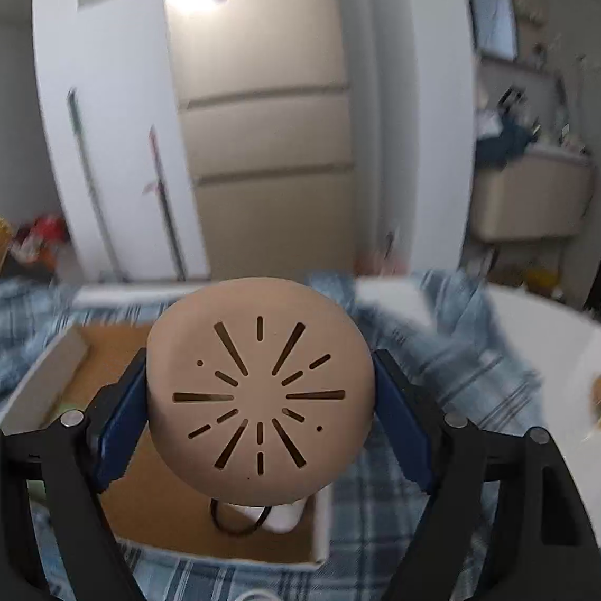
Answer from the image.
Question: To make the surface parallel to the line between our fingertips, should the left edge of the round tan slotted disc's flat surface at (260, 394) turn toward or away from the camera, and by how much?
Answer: Turn it 3° away from the camera

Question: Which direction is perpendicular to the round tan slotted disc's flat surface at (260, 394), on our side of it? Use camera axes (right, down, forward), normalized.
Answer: x=0.18, y=-0.18, z=-0.97

